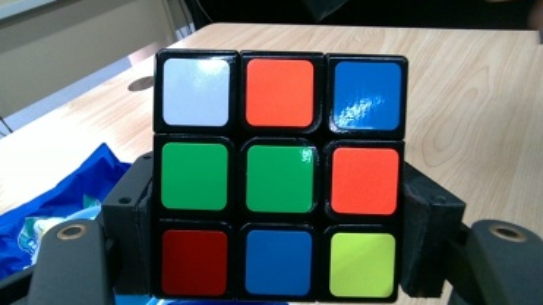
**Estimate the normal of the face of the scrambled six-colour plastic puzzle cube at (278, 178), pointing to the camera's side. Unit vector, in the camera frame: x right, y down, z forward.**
(0.08, -0.01, -1.00)

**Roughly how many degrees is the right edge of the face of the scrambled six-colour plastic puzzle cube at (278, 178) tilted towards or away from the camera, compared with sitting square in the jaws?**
2° towards

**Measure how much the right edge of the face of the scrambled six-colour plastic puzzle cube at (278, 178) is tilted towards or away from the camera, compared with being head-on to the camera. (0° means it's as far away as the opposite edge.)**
6° away

